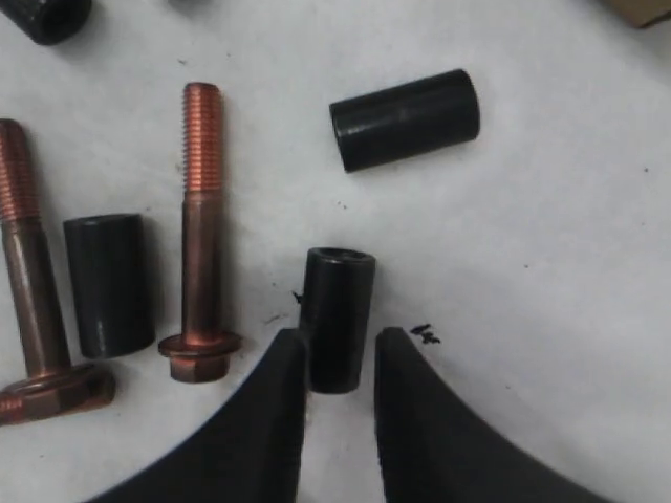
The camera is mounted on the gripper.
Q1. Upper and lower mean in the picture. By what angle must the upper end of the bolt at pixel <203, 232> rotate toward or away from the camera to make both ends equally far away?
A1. Turn it 1° away from the camera

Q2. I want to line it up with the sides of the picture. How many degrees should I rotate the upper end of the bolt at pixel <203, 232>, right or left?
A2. Turn it 1° left

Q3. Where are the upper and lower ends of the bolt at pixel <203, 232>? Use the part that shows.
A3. <204, 83> and <200, 383>

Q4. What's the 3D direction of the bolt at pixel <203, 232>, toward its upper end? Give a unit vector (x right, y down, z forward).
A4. x=0.02, y=-1.00, z=-0.04

